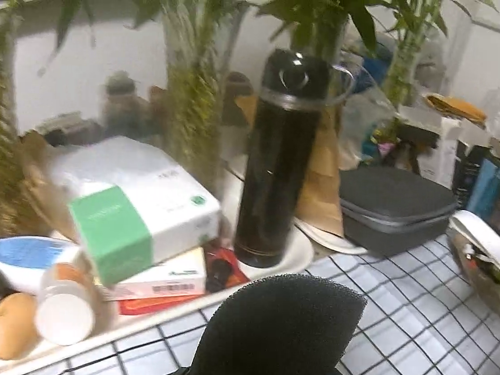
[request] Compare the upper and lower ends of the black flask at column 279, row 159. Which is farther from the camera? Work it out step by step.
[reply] Ends: lower column 254, row 266; upper column 304, row 54
Axis, upper to lower (right, down, forward): (-0.16, 0.88, 0.44)
Result: lower
